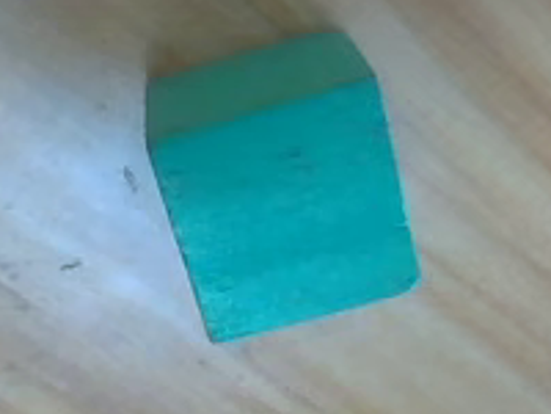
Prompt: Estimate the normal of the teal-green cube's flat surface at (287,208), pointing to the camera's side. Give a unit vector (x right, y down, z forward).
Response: [0.09, 0.35, -0.93]

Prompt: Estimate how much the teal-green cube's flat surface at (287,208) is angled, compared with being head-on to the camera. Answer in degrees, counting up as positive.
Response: -20

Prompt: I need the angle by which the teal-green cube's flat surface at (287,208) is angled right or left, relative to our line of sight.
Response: Right by 6 degrees

